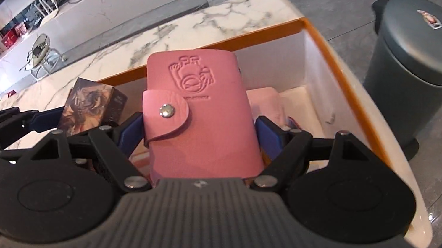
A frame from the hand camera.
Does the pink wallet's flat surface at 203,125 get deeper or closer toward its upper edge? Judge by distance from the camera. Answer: deeper
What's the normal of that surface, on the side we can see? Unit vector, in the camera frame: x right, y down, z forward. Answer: (0.04, -0.39, -0.92)
